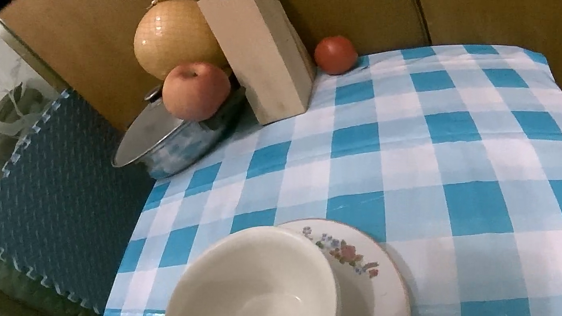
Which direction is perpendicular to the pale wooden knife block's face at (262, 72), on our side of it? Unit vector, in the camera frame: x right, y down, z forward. [-0.24, 0.48, -0.84]
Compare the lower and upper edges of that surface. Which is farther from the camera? lower
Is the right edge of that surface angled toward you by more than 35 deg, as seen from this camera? nope
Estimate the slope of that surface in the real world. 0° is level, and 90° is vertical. 77 deg
